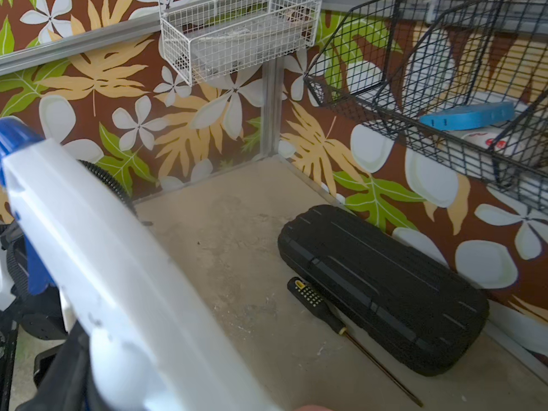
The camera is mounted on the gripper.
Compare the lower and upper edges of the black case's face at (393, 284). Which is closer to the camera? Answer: lower
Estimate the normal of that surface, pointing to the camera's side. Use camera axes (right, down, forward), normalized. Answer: x=0.07, y=-0.72, z=-0.69
